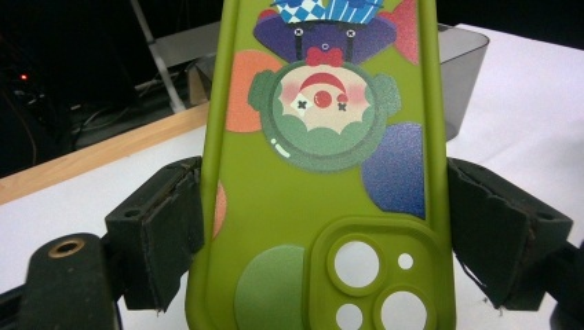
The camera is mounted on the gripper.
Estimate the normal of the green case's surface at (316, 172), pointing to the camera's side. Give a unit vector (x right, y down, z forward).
[-0.04, -0.21, -0.98]
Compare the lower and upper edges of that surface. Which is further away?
Upper
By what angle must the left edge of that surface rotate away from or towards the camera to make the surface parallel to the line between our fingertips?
Turn it 2 degrees towards the camera
